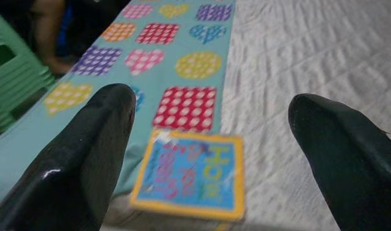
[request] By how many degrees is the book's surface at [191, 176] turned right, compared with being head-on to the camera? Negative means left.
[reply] -4
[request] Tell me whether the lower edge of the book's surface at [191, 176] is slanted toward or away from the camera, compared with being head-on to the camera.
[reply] Toward the camera.
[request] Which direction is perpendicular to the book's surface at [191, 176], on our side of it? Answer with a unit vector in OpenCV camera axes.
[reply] (-0.05, -0.66, -0.75)
